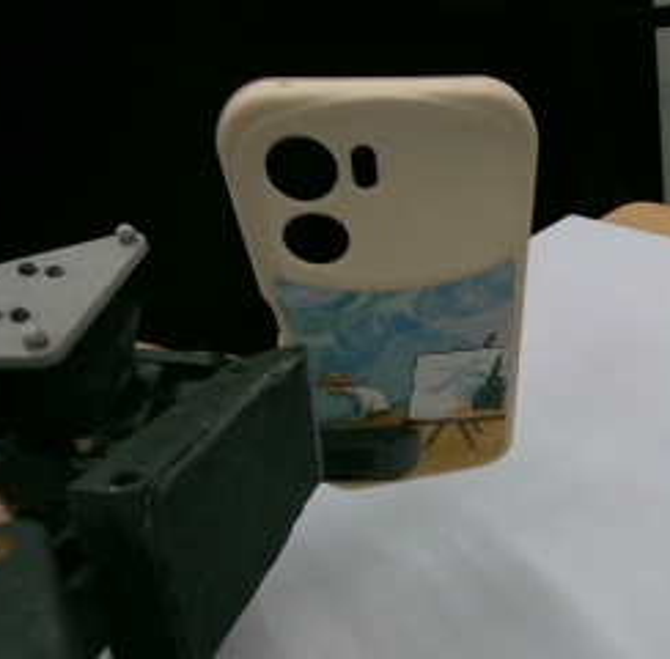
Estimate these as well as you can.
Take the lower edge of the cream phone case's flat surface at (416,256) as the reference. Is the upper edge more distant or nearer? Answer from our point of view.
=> nearer
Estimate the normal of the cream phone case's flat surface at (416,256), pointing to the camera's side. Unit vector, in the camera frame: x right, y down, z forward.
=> [-0.05, 0.65, -0.76]
